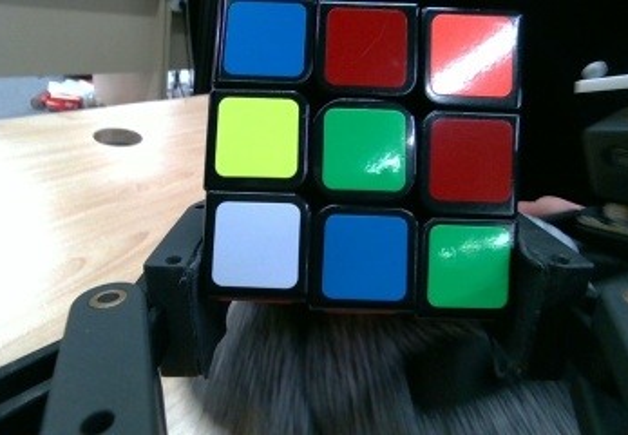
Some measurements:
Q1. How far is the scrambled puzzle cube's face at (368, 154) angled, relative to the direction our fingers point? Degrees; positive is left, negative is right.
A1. 3

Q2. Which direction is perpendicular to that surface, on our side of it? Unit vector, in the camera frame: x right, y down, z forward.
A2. x=-0.02, y=-0.01, z=-1.00

